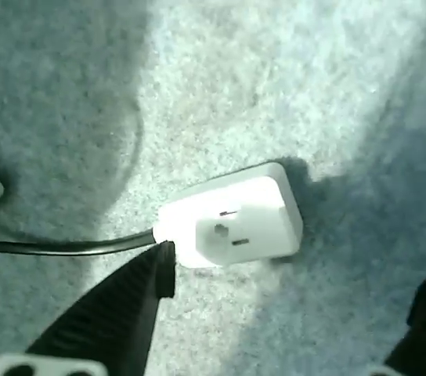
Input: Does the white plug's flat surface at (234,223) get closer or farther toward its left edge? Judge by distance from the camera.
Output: Farther.
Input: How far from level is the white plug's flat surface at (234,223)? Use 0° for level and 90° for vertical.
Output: 4°.
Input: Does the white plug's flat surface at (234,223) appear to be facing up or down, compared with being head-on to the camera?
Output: Down.
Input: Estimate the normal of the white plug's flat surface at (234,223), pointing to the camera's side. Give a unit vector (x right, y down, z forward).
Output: x=-0.20, y=0.30, z=-0.93
